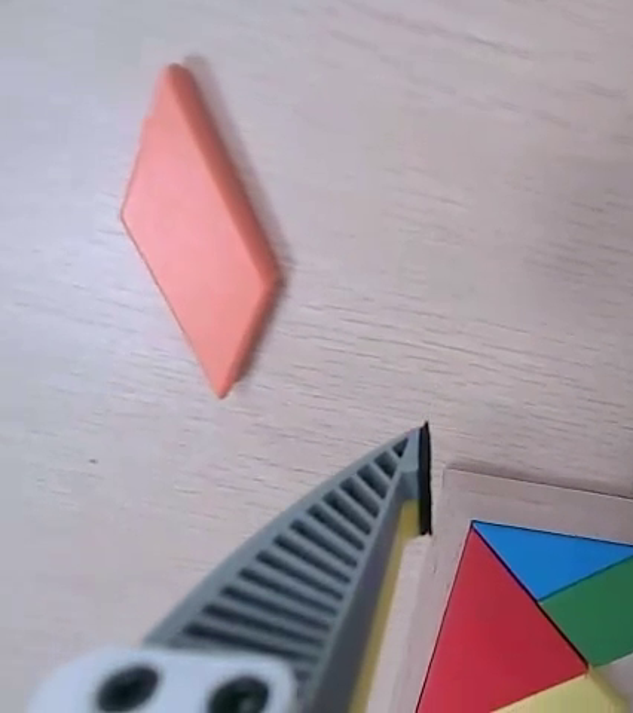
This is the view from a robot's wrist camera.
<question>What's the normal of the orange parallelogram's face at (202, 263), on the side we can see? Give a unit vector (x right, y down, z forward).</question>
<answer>(-0.23, 0.46, -0.86)</answer>
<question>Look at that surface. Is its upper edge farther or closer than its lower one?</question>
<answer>Closer.</answer>
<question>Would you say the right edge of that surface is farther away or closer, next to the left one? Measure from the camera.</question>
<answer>Closer.</answer>
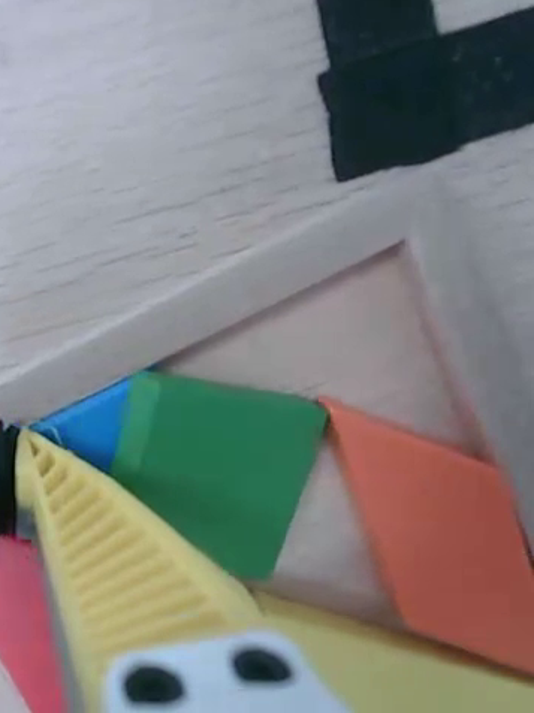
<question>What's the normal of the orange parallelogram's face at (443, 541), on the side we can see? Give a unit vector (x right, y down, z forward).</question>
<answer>(0.31, 0.21, -0.93)</answer>
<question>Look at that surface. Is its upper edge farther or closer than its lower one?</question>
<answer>Closer.</answer>
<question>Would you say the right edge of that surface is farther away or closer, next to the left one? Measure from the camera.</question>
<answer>Farther away.</answer>
